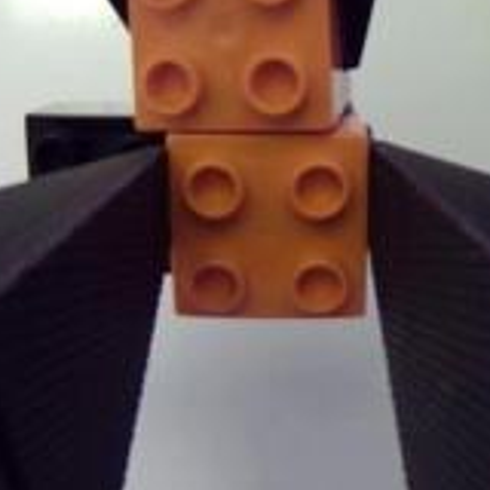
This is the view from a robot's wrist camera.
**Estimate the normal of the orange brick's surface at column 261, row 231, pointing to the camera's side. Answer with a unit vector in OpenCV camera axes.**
[-0.11, 0.36, -0.93]

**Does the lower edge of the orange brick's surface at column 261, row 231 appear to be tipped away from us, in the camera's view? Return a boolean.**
True

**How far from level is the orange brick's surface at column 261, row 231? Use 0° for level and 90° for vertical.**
30°

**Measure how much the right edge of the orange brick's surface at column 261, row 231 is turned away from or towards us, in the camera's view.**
Towards by 6°

